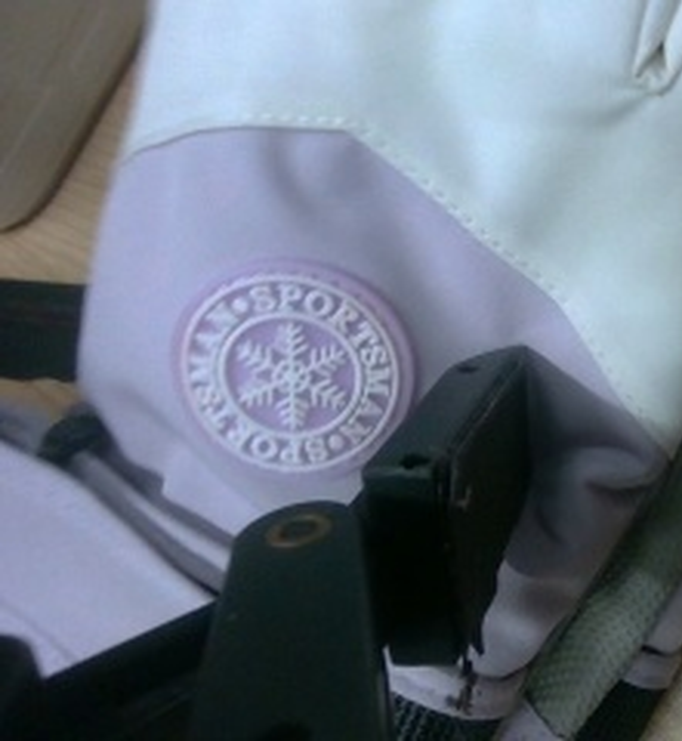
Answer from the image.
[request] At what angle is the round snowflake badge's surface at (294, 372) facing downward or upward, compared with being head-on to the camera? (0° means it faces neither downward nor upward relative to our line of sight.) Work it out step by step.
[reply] Normal (right, down, forward): [-0.42, 0.21, -0.88]
Result: 14° down
